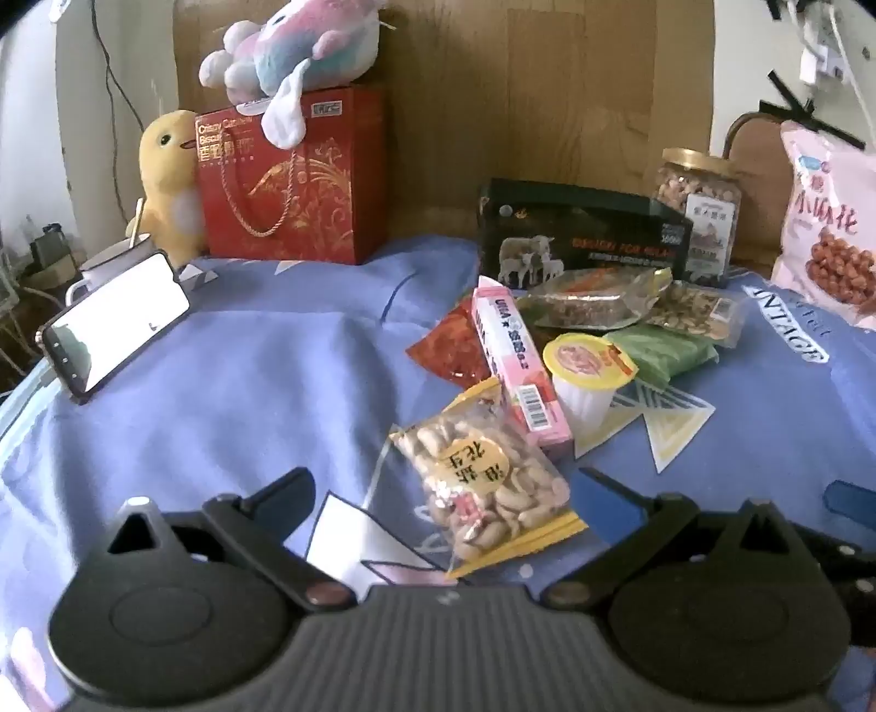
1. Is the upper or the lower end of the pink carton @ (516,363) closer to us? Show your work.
Ends: lower (554,449); upper (476,278)
Axis, upper to lower (right, down, forward): [0.16, 0.64, -0.75]
Result: the lower end
